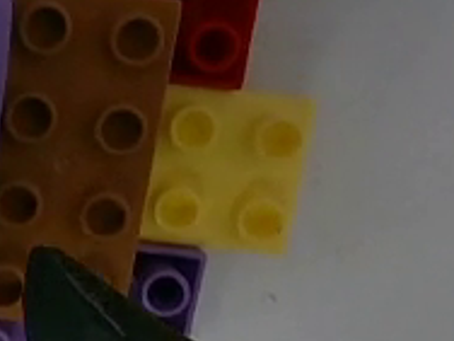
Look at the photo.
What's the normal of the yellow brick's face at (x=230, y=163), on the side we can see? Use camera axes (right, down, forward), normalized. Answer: (0.36, 0.12, -0.93)
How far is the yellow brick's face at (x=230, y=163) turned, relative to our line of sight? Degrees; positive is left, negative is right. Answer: -21
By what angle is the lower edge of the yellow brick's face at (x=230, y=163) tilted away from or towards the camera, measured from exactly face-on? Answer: 7° away.
